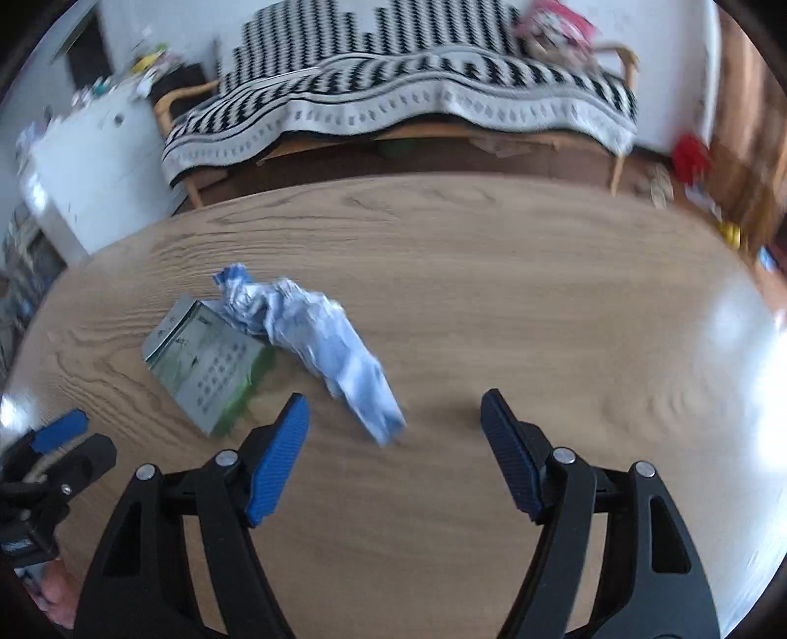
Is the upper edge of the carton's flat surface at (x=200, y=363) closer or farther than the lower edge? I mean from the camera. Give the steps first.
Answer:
Normal (right, down, forward): [-0.13, -0.56, -0.82]
Result: Farther.
